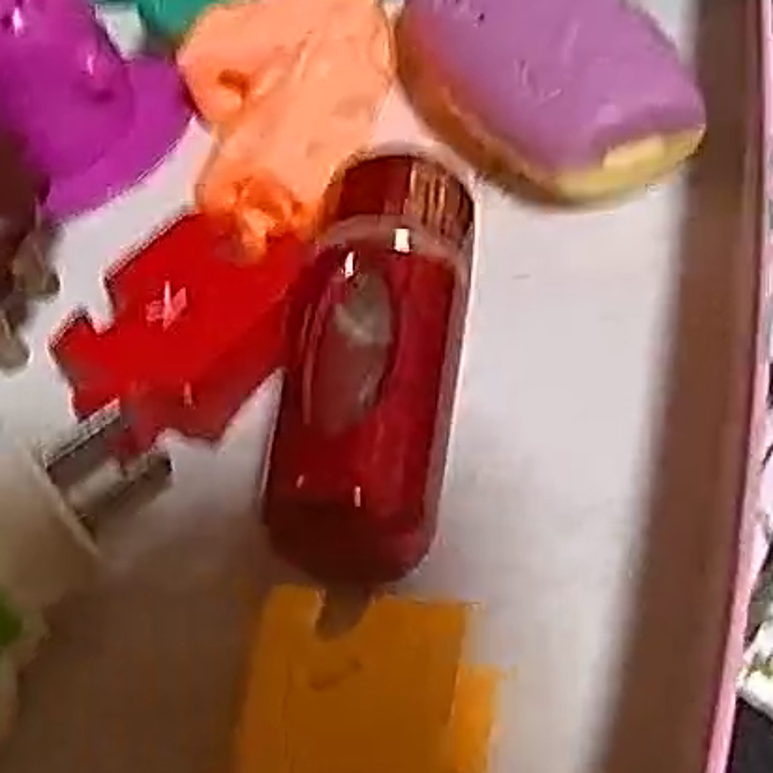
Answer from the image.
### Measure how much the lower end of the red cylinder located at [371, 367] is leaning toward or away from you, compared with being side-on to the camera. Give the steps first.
Ends: lower [337, 584]; upper [405, 151]
Axis, upper to lower (right, down, forward): [-0.13, 0.85, -0.51]
Result: toward by 33 deg

